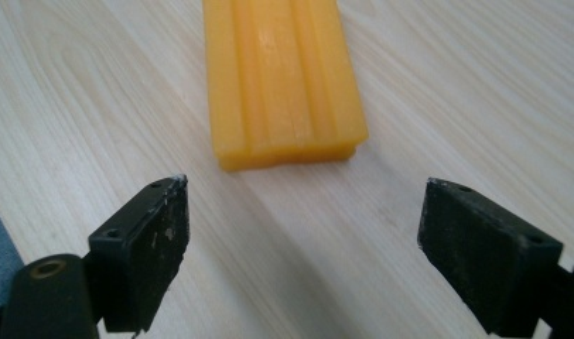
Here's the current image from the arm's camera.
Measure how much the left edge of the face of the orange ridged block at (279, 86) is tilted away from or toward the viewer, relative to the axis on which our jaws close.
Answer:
Toward the viewer by 3 deg.
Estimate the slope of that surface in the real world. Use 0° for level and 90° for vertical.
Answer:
1 deg.
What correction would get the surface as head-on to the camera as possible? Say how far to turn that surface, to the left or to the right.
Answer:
Turn it to the left by 5 deg.
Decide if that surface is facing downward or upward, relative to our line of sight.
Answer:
Upward.
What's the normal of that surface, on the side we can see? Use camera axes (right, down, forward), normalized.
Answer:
(0.10, -0.28, -0.96)
